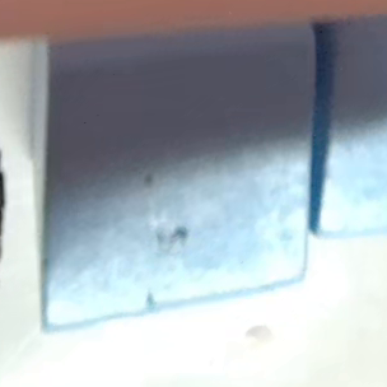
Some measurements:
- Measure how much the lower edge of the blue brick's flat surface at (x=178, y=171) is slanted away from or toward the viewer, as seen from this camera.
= 32° away
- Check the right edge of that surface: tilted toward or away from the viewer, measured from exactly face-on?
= Away
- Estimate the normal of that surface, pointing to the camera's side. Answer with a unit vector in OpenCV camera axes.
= x=0.22, y=0.54, z=-0.82
